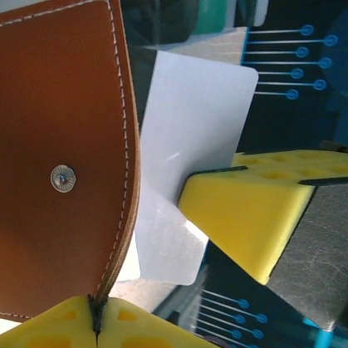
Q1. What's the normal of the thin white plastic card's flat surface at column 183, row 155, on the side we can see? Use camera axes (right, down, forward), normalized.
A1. [0.28, 0.27, -0.92]

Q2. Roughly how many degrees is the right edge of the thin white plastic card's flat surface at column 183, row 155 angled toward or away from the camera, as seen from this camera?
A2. away from the camera by 18 deg

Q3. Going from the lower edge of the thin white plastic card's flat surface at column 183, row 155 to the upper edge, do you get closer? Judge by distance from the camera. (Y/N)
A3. Y

